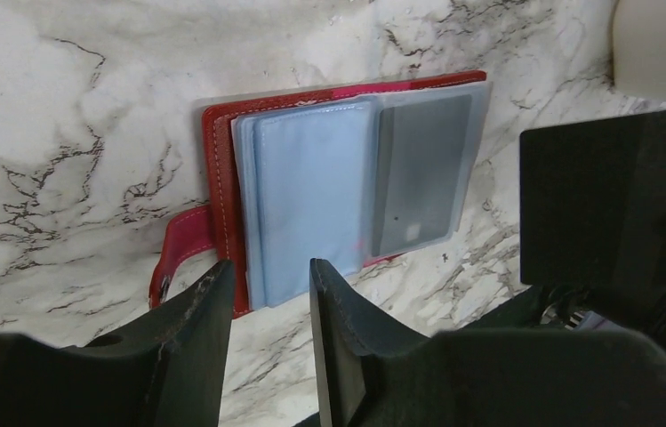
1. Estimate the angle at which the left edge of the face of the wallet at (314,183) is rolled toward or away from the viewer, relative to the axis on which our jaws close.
30° toward the viewer
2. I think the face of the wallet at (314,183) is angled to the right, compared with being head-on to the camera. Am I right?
yes
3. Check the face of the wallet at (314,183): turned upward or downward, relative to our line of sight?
downward
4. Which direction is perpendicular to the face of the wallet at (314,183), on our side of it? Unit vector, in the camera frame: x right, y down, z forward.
(0.59, 0.40, -0.70)
